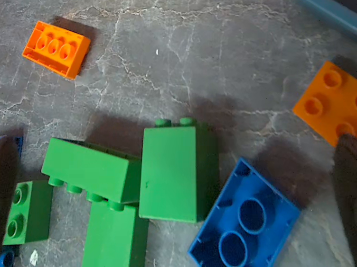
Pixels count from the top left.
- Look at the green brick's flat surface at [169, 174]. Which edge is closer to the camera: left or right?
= Right
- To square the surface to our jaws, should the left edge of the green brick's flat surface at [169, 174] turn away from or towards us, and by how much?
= Turn it 29 deg towards us
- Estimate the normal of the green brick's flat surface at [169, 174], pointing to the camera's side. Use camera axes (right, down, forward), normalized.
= [-0.45, -0.10, -0.89]
